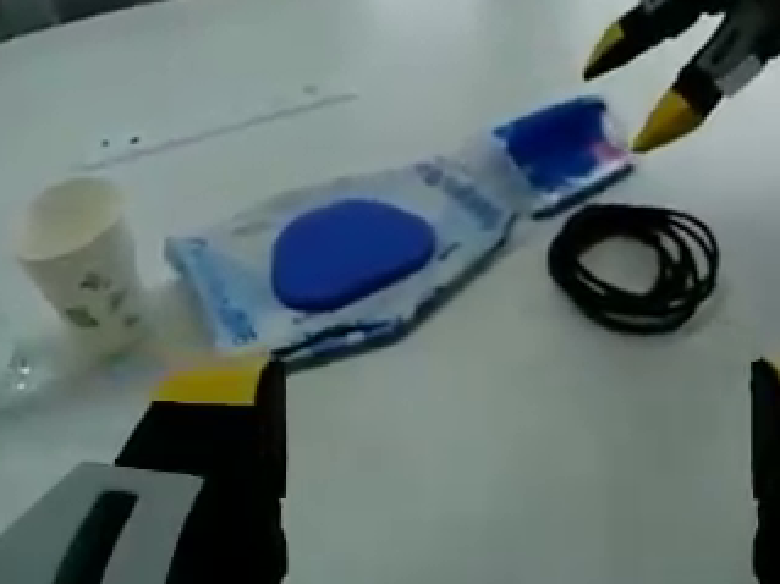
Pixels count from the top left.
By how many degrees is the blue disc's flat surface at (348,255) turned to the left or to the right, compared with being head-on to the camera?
4 degrees to the left
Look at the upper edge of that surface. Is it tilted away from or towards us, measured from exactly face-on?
Away from us
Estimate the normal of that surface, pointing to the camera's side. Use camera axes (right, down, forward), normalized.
x=-0.01, y=-0.64, z=-0.77
